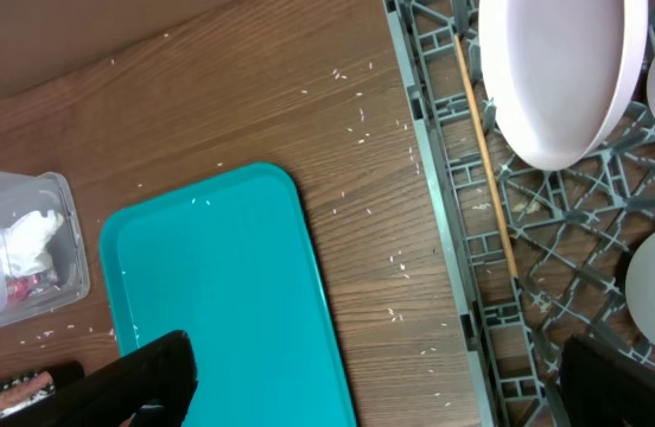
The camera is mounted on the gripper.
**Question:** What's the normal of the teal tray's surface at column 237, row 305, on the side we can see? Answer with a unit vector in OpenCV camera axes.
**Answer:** x=-0.38, y=0.00, z=-0.92

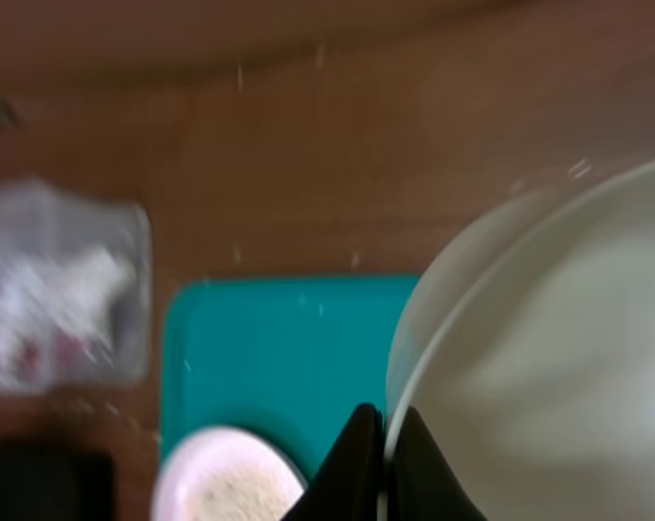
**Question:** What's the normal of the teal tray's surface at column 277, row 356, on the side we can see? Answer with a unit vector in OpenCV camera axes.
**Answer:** x=-0.53, y=-0.08, z=-0.84

